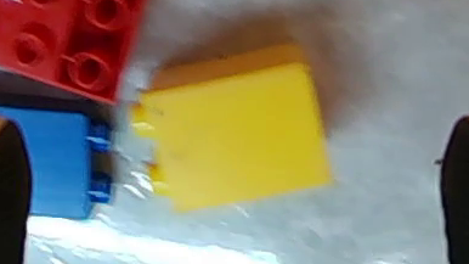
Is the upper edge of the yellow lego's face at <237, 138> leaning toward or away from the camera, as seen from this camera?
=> Toward.
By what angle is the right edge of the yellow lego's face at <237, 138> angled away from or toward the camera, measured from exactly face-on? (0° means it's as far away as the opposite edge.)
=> 0°.
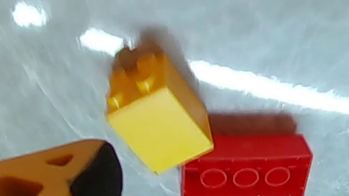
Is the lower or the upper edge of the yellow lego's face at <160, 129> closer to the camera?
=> Upper.
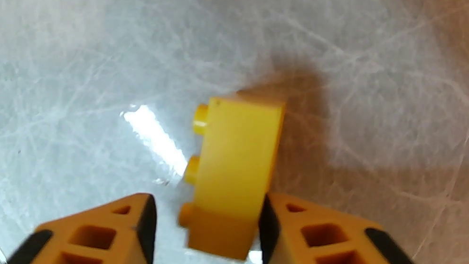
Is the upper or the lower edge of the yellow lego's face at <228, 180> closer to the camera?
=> Upper.
